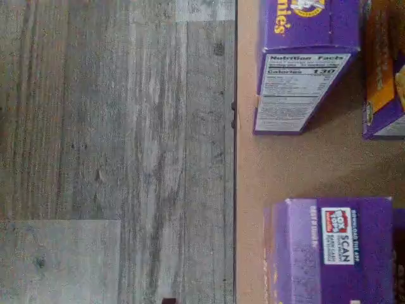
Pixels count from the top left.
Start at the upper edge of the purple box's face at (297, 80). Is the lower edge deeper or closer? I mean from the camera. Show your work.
Normal (right, down, forward): [-0.04, 0.99, -0.16]
Result: Deeper.
